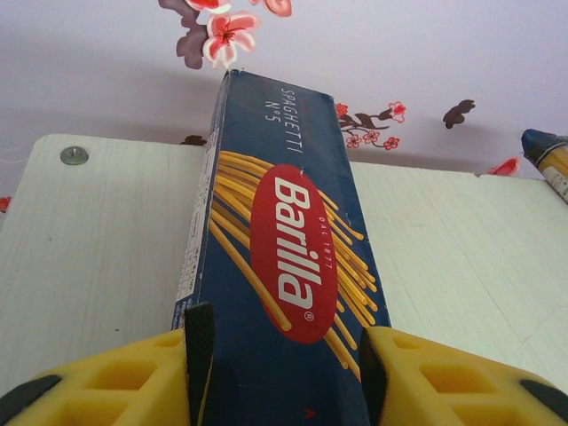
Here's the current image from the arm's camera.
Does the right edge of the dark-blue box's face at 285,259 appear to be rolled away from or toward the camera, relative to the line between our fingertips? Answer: away from the camera
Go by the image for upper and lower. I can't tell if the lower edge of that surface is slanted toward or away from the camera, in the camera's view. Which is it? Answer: toward the camera
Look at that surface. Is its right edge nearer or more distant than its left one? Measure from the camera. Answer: more distant
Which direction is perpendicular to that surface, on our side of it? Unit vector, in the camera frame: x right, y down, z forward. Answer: x=0.30, y=-0.64, z=-0.71
